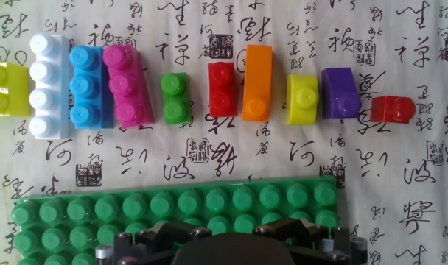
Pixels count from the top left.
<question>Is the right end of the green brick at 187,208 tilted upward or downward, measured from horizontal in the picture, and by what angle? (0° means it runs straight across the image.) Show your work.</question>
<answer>Ends: right 337,192; left 11,228
Result: Up by 6°</answer>
